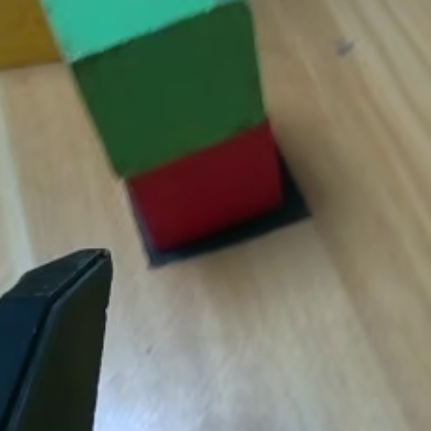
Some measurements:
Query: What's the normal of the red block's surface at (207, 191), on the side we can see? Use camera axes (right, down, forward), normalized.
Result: [0.32, 0.73, -0.60]
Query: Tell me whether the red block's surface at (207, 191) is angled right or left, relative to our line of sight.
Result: Right
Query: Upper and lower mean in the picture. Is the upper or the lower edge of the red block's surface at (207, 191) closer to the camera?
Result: Upper
